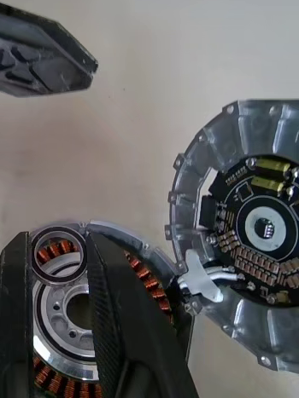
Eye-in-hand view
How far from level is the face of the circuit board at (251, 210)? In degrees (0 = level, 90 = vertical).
79 degrees
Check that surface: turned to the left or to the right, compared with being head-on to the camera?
Left
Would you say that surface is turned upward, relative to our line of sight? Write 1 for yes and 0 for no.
0
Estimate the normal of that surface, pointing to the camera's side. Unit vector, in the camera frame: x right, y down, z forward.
x=-0.81, y=0.10, z=-0.58
